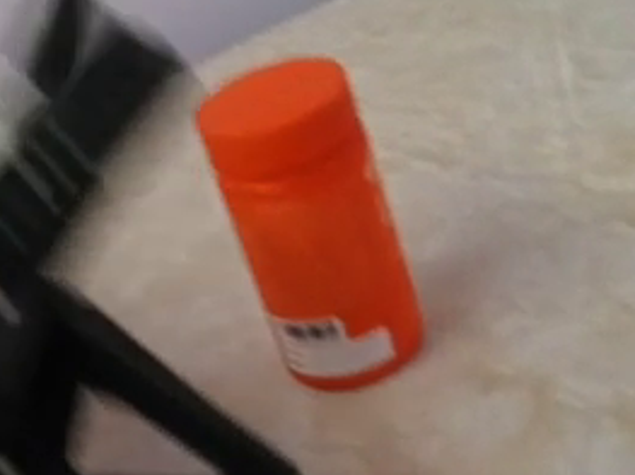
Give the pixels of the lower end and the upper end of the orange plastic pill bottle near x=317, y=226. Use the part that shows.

x=367, y=386 and x=264, y=65

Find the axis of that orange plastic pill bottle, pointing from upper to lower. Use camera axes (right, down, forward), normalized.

(0.27, 0.84, 0.47)

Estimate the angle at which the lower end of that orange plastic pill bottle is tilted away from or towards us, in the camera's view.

Away by 28 degrees.

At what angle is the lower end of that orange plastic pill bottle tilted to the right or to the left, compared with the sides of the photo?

Right by 18 degrees.

